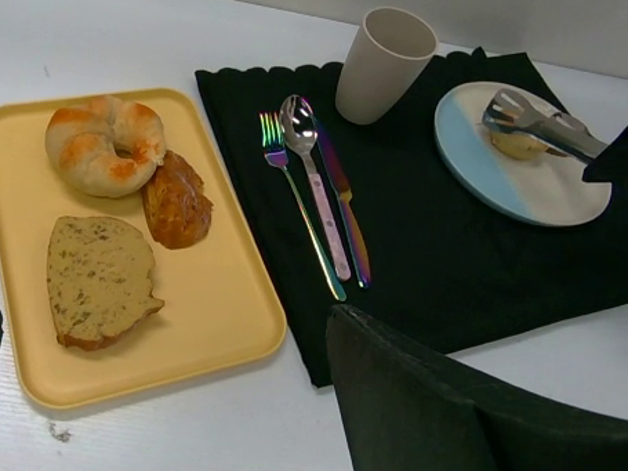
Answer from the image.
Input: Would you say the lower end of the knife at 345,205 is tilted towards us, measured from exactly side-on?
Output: yes
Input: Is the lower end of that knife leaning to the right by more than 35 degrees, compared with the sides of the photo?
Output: no
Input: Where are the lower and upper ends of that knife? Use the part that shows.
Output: 370,287 and 319,123
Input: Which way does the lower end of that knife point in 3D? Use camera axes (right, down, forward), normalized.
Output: [0.22, 0.84, -0.49]
